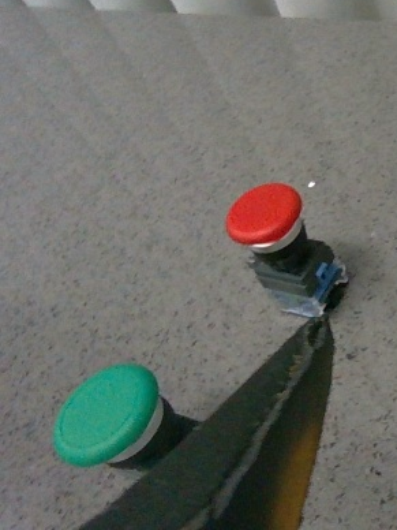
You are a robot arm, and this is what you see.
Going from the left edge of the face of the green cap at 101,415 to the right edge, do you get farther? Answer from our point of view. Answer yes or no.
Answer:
No.
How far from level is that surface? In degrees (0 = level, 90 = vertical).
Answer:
4 degrees.
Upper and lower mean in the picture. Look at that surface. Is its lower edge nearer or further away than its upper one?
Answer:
Nearer.
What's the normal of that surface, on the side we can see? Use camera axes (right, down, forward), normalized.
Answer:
(-0.40, -0.66, -0.63)
